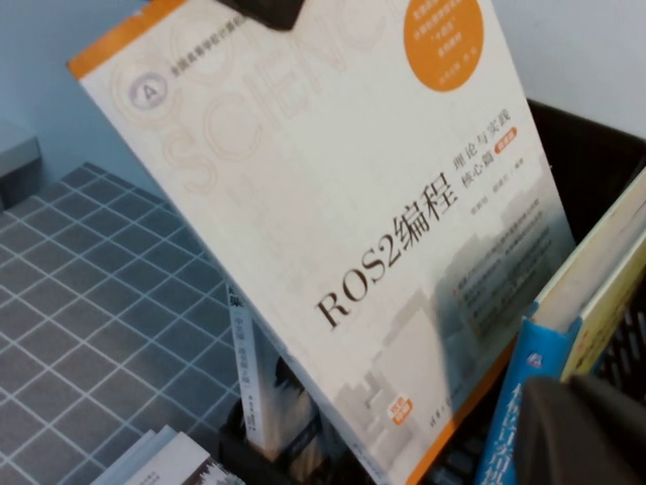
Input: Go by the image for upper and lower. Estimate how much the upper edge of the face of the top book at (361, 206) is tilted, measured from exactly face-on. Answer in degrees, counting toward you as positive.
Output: 2
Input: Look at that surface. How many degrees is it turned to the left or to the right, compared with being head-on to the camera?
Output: to the right by 43°
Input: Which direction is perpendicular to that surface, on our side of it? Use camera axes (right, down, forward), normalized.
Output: [0.64, 0.07, -0.77]
